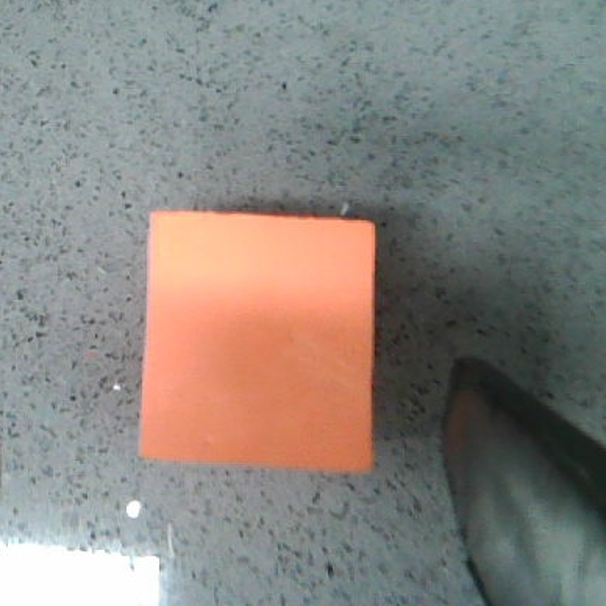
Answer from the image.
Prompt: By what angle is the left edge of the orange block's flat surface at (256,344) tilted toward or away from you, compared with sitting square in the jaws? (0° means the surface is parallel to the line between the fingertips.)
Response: toward by 2°

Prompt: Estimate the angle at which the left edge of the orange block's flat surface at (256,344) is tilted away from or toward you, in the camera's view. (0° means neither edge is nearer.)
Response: toward by 4°

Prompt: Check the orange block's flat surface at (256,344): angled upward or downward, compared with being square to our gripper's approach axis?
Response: up

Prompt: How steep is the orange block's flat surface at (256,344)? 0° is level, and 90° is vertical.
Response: 0°

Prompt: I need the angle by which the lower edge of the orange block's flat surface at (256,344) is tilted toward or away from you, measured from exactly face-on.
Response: toward by 3°

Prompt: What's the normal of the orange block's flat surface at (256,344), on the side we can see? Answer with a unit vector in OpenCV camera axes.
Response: x=0.13, y=-0.11, z=-0.99

